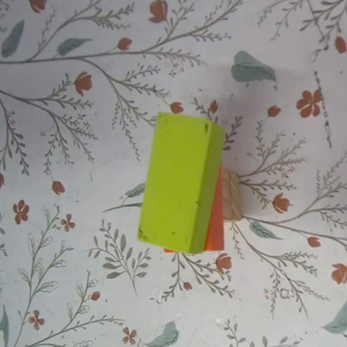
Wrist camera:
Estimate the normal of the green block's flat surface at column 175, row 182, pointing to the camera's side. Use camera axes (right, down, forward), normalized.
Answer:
x=-0.54, y=-0.18, z=-0.82
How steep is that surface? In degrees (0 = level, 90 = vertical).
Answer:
1 degree
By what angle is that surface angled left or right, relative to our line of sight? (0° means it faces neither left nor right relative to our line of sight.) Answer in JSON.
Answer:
{"direction": "left", "degrees": 33}
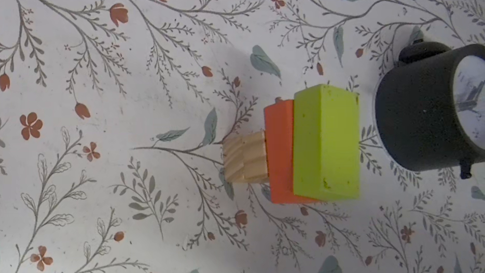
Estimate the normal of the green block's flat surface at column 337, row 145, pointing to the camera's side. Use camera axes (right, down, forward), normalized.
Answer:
x=0.76, y=-0.21, z=-0.61
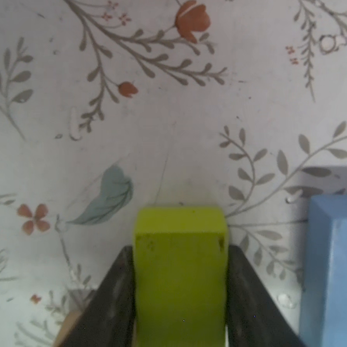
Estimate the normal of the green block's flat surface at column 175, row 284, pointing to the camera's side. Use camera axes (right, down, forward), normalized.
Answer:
x=-0.02, y=0.32, z=-0.95
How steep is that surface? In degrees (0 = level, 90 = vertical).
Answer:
4 degrees
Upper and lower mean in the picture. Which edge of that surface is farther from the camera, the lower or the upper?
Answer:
The lower edge
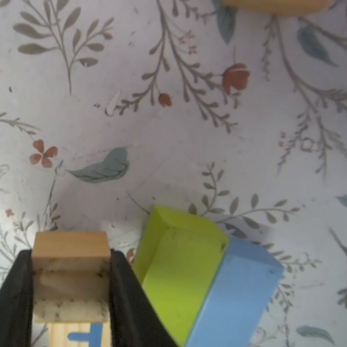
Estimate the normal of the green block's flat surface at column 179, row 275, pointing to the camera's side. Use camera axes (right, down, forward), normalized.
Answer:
x=0.37, y=0.37, z=-0.85
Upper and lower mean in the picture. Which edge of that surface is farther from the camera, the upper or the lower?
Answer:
The lower edge
